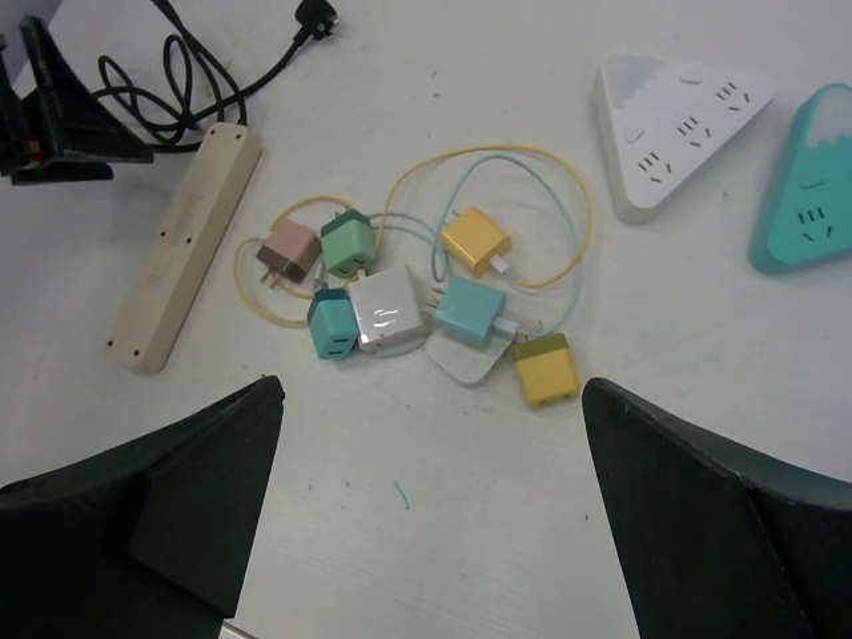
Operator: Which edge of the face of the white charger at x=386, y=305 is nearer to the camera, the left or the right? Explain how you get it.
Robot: Normal (right, down, forward): x=-0.20, y=-0.32, z=-0.93
Result: the right edge
